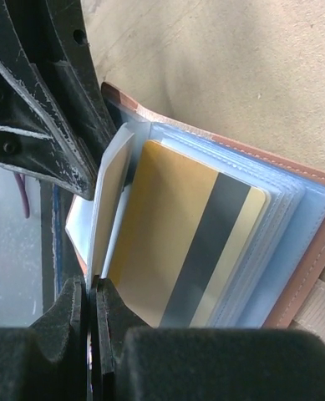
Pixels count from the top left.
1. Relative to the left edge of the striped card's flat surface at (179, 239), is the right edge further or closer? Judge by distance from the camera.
Closer.
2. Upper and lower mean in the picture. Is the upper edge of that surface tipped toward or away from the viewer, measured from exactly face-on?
Toward.
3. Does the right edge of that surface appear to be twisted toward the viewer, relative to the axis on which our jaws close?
Yes.
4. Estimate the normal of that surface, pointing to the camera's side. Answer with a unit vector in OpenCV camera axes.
(-0.50, 0.11, -0.86)
